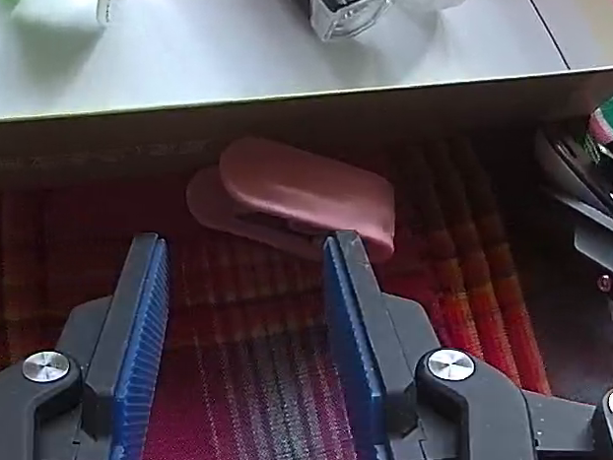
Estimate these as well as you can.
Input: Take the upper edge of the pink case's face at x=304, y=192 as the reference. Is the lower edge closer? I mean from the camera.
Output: yes
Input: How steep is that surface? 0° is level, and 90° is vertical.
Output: 7°
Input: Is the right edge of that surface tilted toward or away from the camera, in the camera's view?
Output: away
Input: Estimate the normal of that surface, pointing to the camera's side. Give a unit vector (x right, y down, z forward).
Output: [0.46, -0.34, -0.82]
